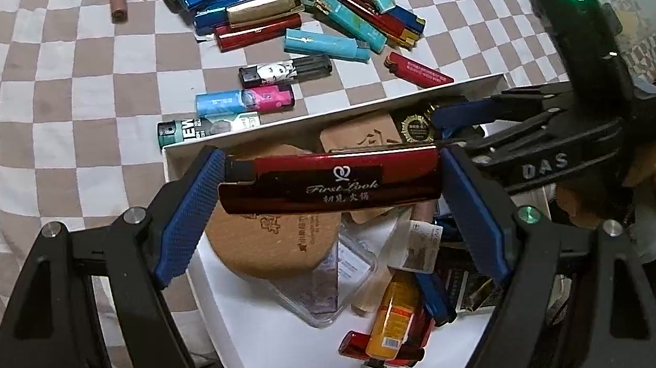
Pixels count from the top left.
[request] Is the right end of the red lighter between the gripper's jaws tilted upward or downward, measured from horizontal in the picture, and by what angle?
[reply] 5 deg up.
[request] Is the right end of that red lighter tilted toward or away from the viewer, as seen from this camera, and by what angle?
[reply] 2 deg toward.
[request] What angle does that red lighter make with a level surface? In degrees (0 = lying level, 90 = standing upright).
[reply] 20 deg.
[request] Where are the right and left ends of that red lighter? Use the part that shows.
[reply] (442, 170) and (218, 189)
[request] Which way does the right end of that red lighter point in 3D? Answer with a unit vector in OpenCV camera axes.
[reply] x=1.00, y=-0.09, z=-0.03
